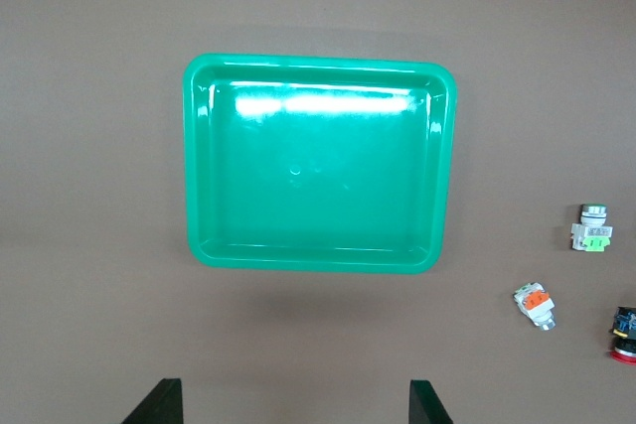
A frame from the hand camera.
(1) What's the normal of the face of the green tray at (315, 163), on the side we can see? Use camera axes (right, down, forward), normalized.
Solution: [0.01, 0.14, -0.99]
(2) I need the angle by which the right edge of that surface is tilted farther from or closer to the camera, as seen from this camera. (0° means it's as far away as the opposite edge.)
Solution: 0 degrees.
